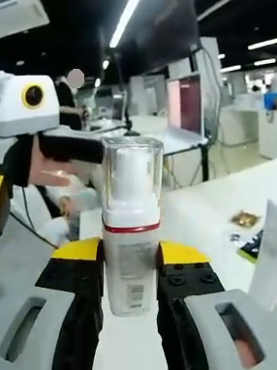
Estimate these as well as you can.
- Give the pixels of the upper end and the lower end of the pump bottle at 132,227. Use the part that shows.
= 131,136 and 132,317
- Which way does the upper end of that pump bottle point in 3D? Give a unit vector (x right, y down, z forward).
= (0.00, -0.97, -0.24)
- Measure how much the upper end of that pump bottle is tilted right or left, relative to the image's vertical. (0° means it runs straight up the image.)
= 0°
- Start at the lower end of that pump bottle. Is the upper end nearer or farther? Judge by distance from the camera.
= Nearer
